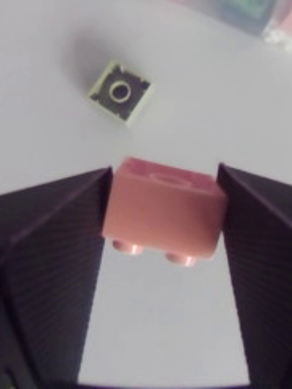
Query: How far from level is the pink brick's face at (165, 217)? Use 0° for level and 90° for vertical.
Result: 15°.
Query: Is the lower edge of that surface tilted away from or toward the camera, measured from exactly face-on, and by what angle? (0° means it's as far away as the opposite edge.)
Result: Away by 18°.
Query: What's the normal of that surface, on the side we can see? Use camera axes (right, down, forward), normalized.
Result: [-0.09, 0.25, -0.96]
